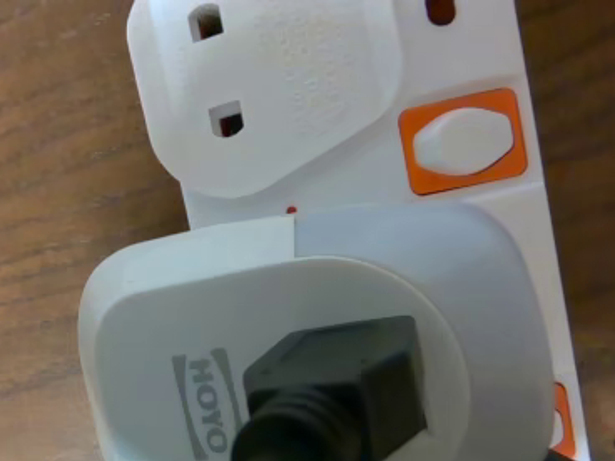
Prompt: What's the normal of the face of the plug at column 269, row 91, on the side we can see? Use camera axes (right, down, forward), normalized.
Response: x=-0.06, y=0.07, z=-1.00

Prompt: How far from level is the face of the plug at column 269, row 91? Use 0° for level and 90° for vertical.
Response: 4 degrees

